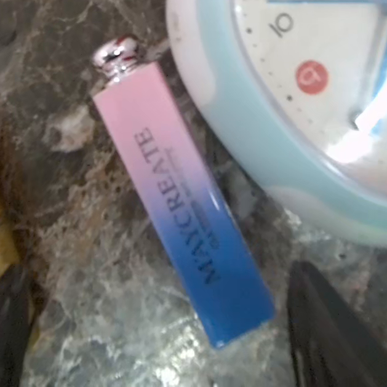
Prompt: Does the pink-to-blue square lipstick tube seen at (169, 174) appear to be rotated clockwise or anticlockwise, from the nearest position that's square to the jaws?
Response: anticlockwise

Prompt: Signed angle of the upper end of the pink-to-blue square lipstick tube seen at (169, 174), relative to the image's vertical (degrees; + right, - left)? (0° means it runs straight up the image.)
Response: -26

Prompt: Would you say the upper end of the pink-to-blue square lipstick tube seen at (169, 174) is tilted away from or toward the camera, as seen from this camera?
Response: toward

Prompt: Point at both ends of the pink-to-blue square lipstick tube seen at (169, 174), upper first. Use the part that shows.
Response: (107, 43) and (246, 334)

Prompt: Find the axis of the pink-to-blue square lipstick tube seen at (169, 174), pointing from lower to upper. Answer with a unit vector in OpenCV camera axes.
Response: [-0.46, -0.85, -0.26]

